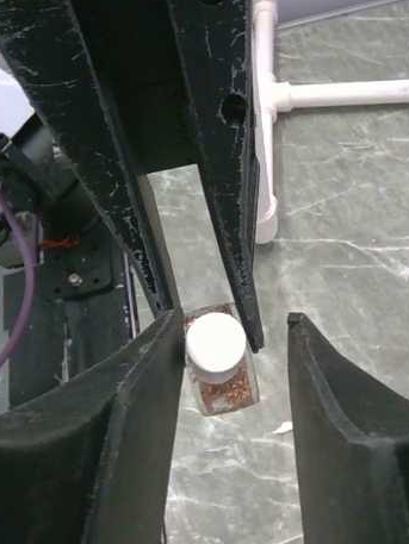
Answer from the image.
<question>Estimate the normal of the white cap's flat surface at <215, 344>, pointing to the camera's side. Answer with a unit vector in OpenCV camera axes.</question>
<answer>x=-0.07, y=-0.38, z=-0.92</answer>
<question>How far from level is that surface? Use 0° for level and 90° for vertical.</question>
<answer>10°</answer>
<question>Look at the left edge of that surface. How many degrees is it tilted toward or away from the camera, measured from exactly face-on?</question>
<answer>3° away</answer>
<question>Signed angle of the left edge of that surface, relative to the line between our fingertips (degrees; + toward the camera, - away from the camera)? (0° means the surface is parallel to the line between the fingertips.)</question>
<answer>1</answer>
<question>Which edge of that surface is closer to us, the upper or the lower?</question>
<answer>lower</answer>
